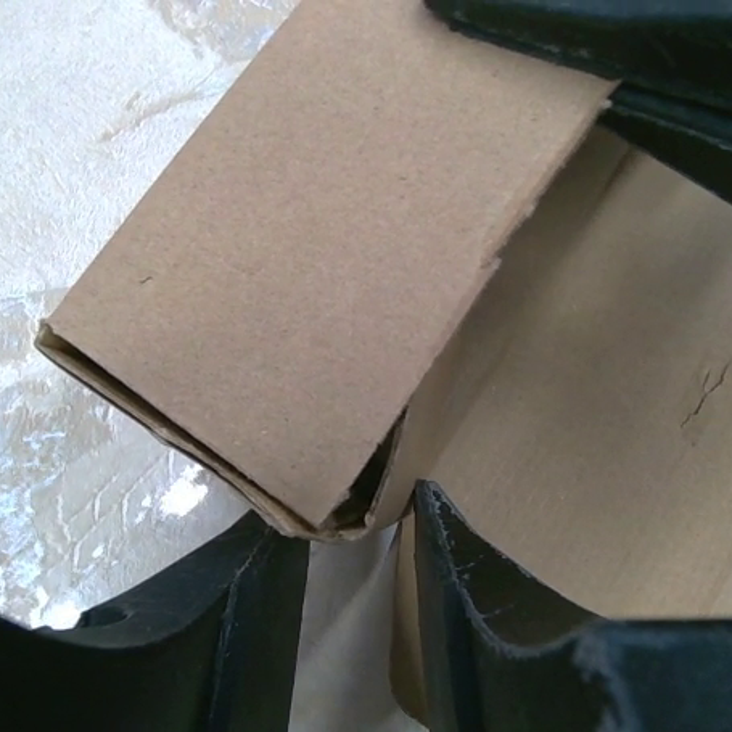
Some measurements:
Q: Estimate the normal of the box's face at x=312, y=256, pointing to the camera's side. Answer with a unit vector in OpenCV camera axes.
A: x=-0.17, y=-0.24, z=-0.95
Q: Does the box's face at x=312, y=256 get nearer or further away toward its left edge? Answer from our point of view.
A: further away
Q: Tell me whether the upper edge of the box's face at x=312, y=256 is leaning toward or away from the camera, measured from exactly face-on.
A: away
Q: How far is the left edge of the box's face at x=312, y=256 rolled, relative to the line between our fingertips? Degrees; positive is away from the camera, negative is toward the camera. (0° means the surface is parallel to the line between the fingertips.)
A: 8
